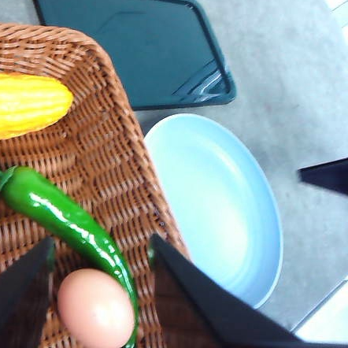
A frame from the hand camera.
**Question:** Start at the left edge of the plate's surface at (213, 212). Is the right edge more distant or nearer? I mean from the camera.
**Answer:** more distant

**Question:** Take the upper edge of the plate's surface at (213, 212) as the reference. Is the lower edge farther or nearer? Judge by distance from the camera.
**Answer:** nearer

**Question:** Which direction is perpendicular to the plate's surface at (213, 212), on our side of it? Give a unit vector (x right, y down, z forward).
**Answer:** (0.66, -0.32, -0.68)

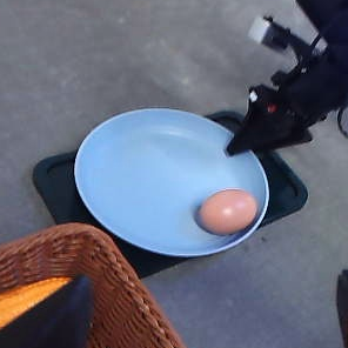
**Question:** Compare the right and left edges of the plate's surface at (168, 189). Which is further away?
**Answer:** the right edge

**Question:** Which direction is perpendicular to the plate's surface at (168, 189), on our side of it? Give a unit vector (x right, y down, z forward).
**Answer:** (0.18, -0.66, -0.73)

